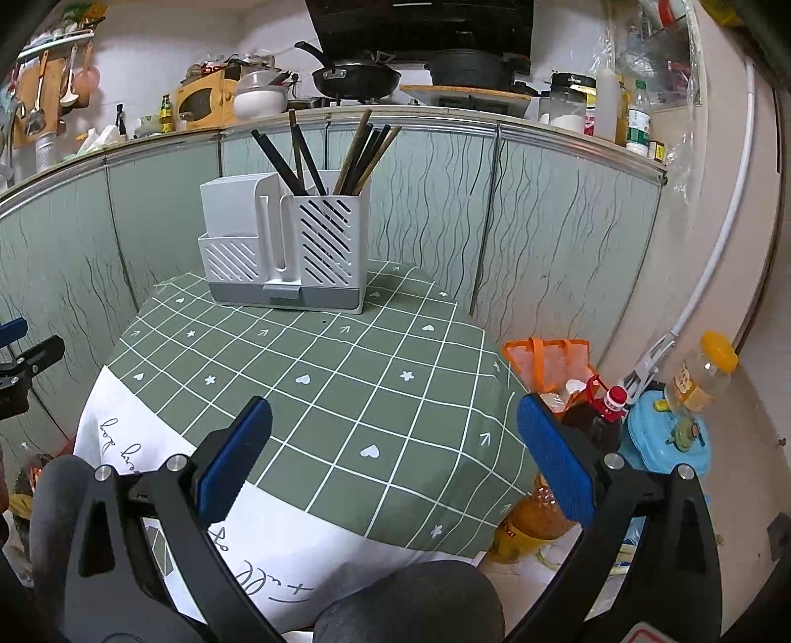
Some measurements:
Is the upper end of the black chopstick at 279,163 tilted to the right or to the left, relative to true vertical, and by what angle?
left by 32°
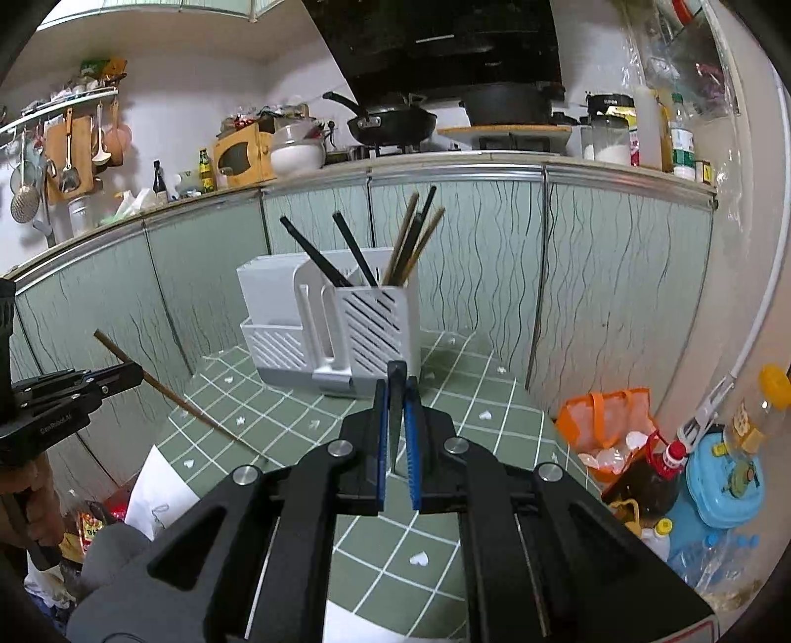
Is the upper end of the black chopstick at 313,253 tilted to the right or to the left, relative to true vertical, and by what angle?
left by 35°
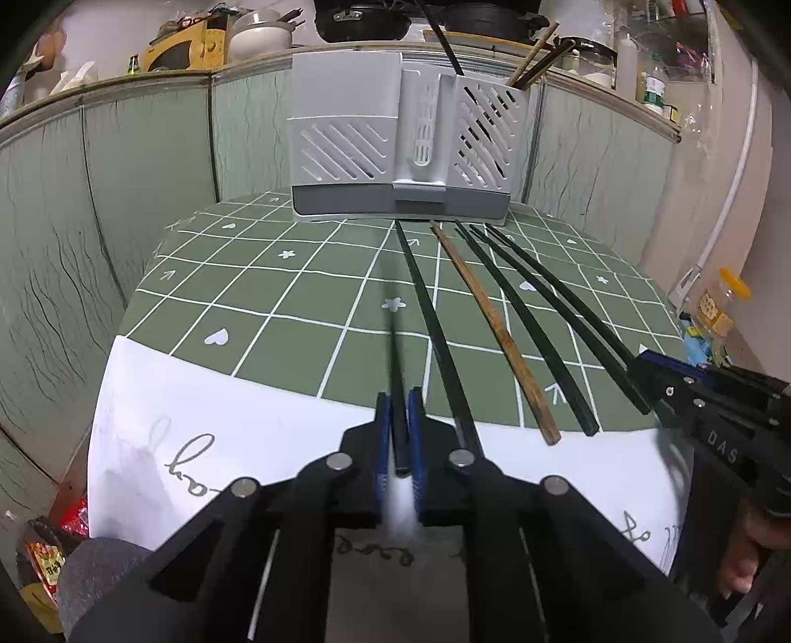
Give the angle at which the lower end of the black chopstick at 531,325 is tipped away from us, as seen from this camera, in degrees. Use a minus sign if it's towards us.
-45
